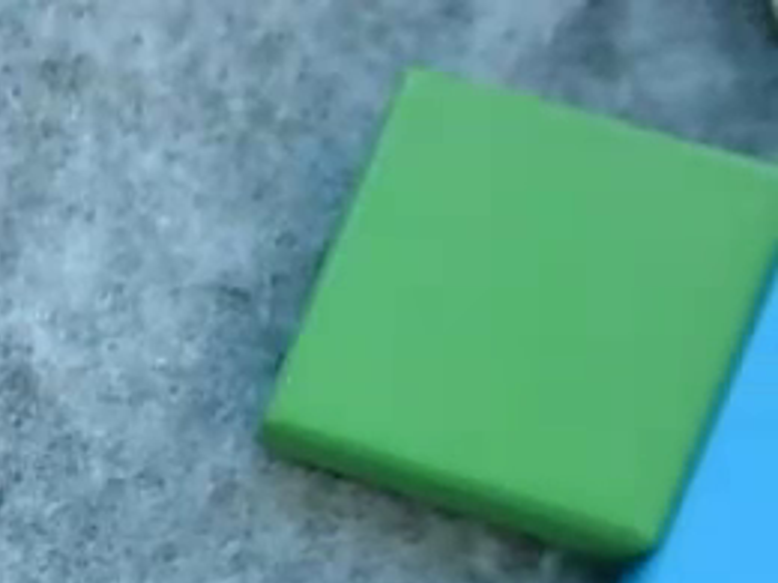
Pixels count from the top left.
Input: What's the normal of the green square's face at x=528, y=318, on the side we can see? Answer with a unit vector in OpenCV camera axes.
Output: (0.21, -0.35, -0.91)
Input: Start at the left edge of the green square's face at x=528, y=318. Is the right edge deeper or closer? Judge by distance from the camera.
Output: Deeper.
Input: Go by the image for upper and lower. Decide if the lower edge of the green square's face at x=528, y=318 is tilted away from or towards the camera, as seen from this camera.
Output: Towards the camera.
